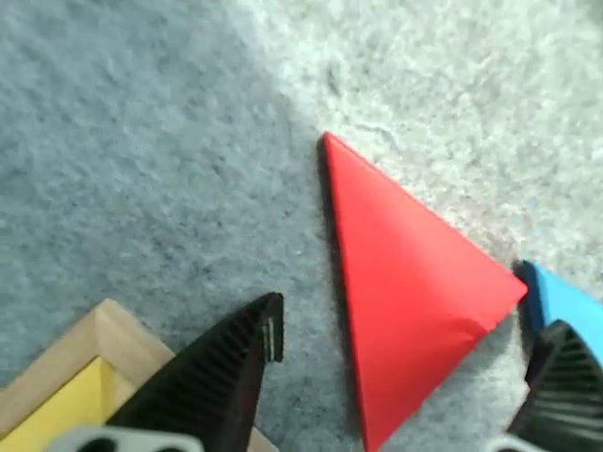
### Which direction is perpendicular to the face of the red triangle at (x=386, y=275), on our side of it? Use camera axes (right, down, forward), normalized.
[-0.08, 0.17, -0.98]

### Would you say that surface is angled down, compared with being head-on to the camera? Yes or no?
yes

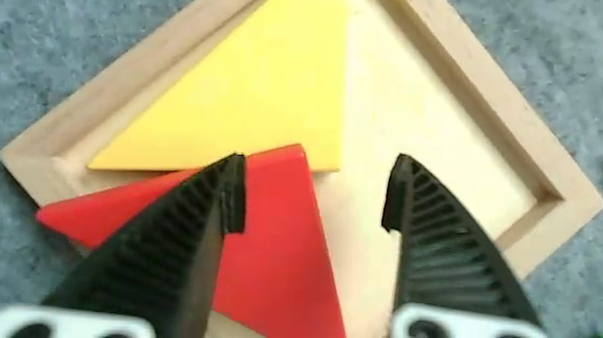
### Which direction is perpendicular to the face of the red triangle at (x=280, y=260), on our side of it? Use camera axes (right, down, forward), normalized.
[0.07, 0.27, -0.96]

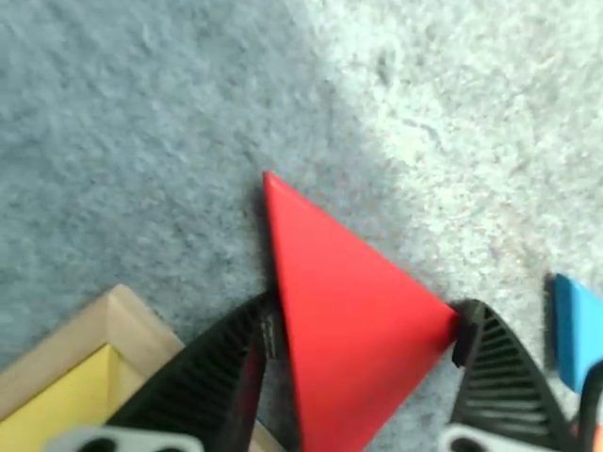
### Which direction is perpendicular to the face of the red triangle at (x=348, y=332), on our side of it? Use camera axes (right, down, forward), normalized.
[0.08, 0.28, -0.96]

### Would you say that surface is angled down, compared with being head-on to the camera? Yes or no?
yes

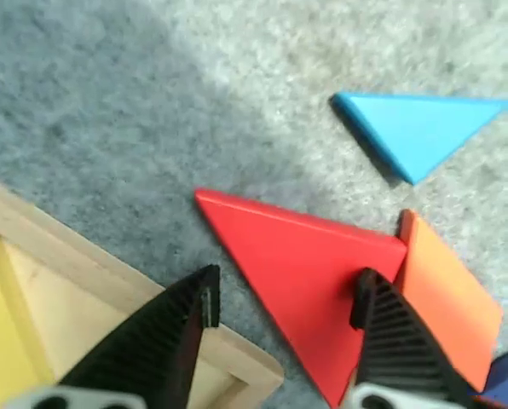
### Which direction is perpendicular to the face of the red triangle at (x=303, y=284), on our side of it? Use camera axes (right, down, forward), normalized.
[-0.03, 0.36, -0.93]

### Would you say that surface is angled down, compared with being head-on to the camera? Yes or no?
yes

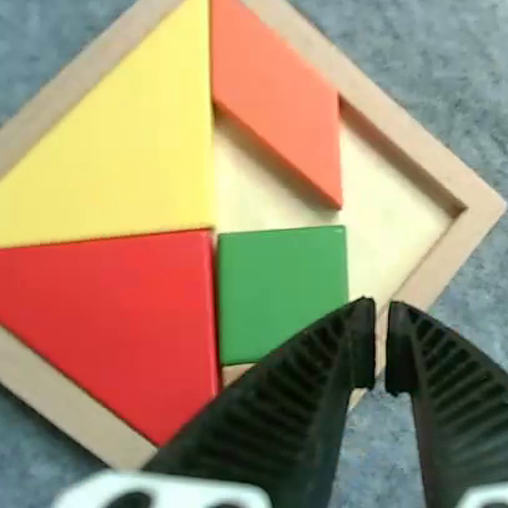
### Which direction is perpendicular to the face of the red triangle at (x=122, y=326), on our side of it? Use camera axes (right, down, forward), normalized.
[-0.06, -0.01, -1.00]

